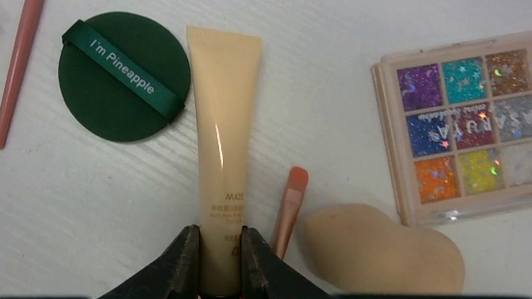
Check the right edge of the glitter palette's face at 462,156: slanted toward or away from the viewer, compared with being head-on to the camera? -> away
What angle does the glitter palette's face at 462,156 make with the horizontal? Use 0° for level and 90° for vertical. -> 1 deg
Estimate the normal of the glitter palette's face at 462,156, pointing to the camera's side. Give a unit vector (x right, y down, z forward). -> (0.17, -0.10, -0.98)
